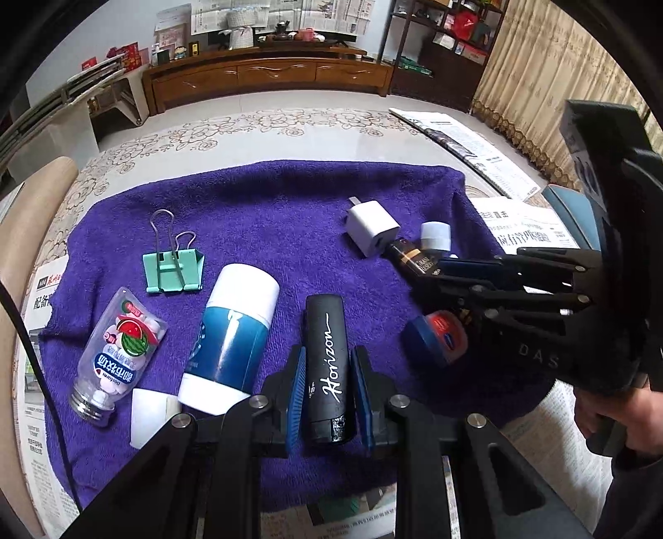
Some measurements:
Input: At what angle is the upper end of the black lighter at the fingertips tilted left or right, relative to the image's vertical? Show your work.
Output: Ends: upper x=323, y=293; lower x=330, y=445
Result: left by 2 degrees
